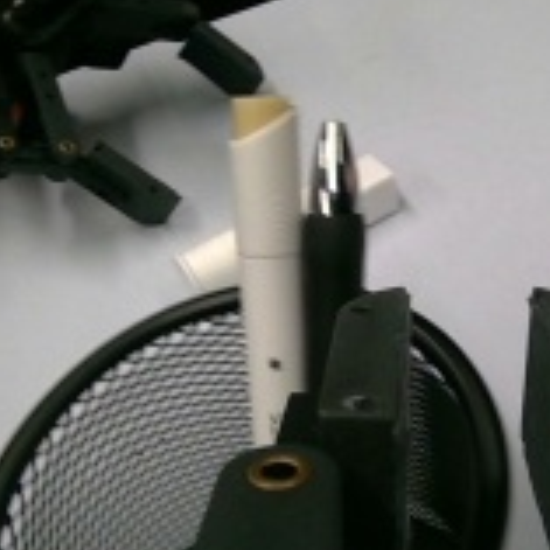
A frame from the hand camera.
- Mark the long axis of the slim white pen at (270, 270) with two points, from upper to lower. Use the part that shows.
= (262, 96) and (278, 442)
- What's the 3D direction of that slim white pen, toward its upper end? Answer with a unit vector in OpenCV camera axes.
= (-0.04, -0.98, -0.21)
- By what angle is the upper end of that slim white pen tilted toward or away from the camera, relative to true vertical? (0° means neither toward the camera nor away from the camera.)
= away by 31 deg
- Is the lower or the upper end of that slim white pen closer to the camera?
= upper
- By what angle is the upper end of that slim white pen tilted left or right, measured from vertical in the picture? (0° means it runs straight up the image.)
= left by 3 deg
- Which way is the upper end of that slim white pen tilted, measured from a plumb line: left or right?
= right
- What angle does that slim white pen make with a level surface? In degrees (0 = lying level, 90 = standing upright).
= 55 deg
